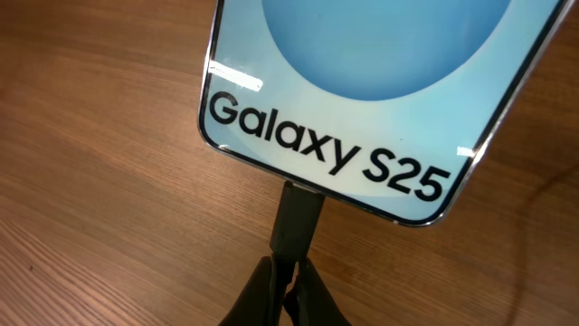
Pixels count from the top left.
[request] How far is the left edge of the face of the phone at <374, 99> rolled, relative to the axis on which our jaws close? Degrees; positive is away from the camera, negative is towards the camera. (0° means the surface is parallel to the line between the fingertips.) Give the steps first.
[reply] Normal (right, down, forward): x=-0.25, y=0.27, z=-0.93
Line between the fingertips: x=1.00, y=0.01, z=0.00
Result: 15
